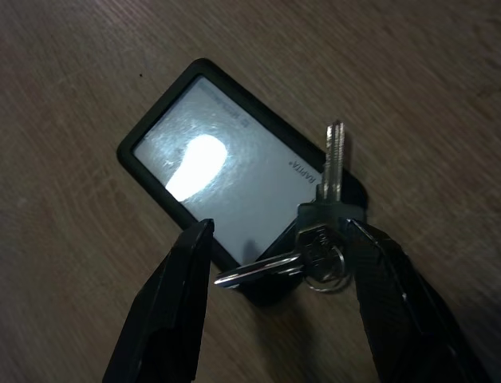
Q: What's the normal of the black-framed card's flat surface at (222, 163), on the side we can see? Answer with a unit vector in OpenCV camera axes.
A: x=-0.28, y=-0.16, z=-0.95
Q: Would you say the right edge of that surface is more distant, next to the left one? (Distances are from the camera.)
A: No.
